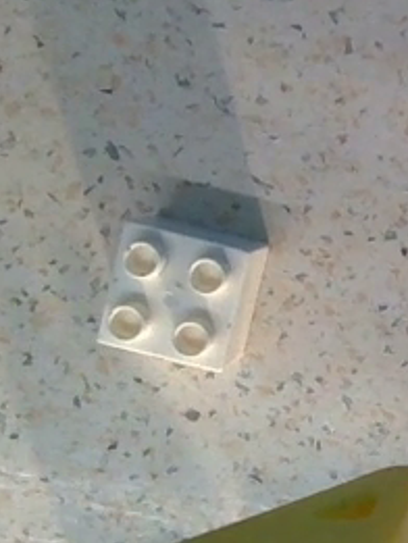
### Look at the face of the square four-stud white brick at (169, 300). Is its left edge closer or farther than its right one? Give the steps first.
Normal (right, down, forward): (-0.31, 0.11, -0.95)
Result: Farther

